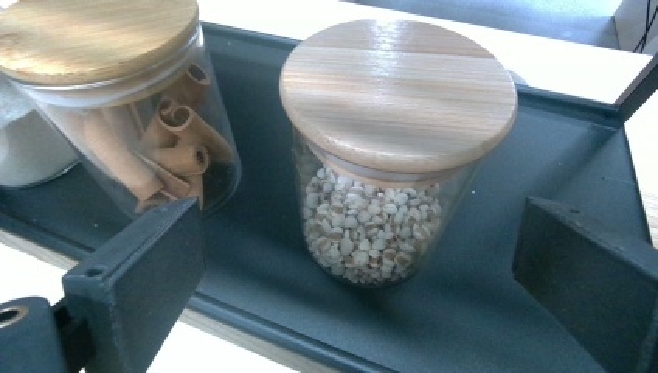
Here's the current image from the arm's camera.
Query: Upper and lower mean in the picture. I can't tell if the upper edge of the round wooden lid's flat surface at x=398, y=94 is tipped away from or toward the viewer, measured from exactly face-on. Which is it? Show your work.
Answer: Normal (right, down, forward): (0.00, -0.59, -0.81)
Result: Away.
